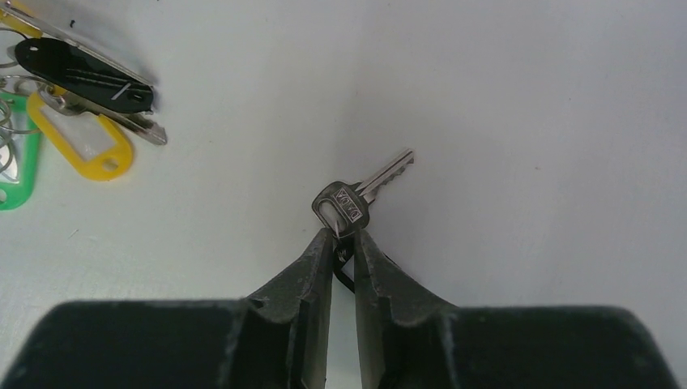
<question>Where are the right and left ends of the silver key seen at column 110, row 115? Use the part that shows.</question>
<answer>column 169, row 134 and column 38, row 92</answer>
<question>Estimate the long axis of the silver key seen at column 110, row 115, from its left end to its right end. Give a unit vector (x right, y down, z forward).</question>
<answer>[0.92, 0.30, 0.25]</answer>
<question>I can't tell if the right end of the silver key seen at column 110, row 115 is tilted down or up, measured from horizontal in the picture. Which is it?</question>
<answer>down</answer>
